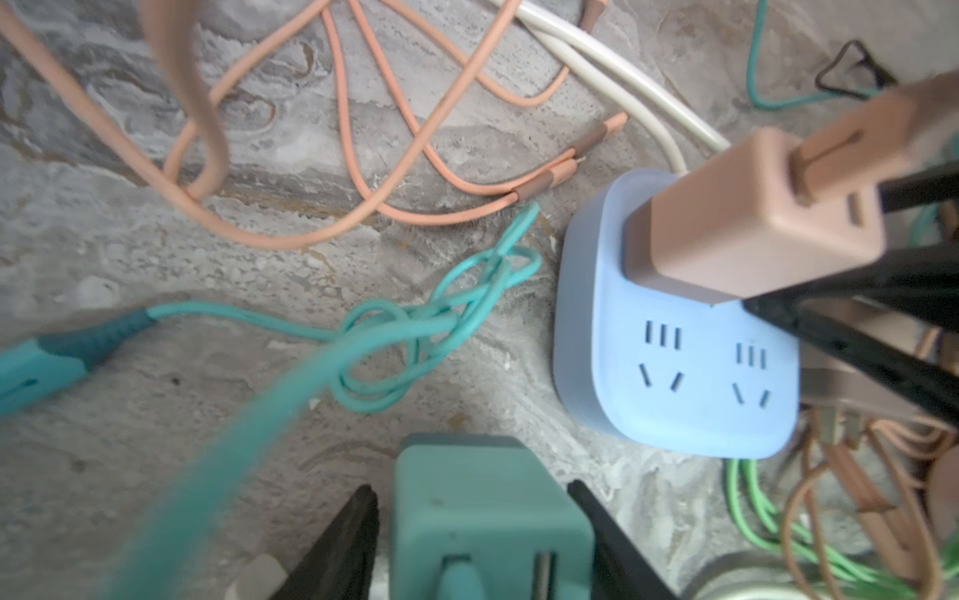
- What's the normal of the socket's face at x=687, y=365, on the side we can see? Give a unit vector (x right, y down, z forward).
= (0.30, -0.17, -0.94)
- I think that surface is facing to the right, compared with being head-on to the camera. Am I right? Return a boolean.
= True
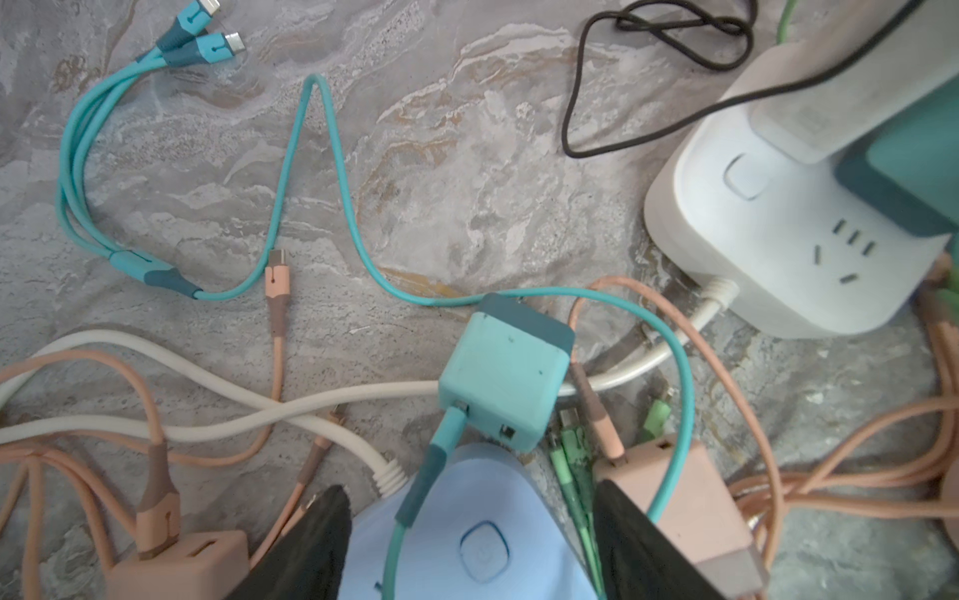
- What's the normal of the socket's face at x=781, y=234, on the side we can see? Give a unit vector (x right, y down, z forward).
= (-0.04, -0.13, -0.99)
